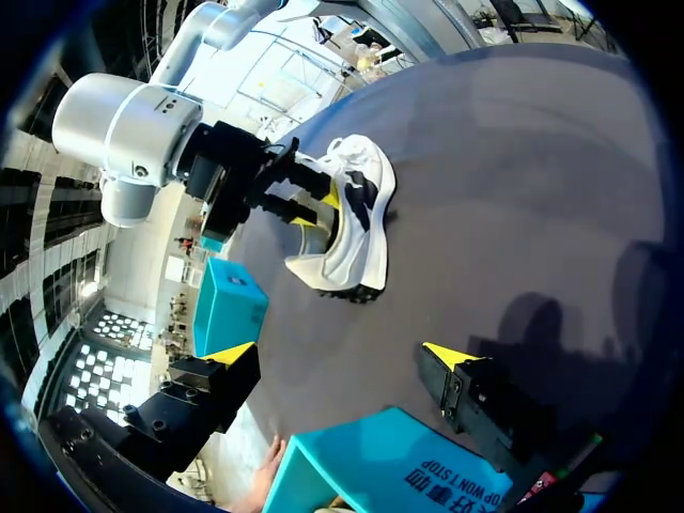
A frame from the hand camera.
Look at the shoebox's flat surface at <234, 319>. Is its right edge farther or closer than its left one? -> Farther
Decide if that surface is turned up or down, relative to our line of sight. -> Down
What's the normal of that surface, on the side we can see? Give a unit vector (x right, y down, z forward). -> (0.60, 0.18, -0.78)
